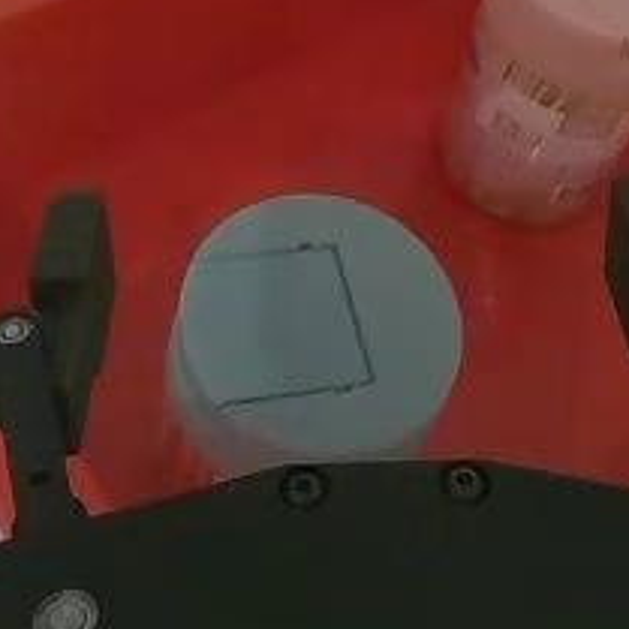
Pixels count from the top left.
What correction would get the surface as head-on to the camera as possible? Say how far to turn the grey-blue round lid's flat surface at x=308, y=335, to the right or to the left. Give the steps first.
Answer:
Normal (right, down, forward): (0.14, -0.39, -0.91)
Result: Turn it 9° to the left
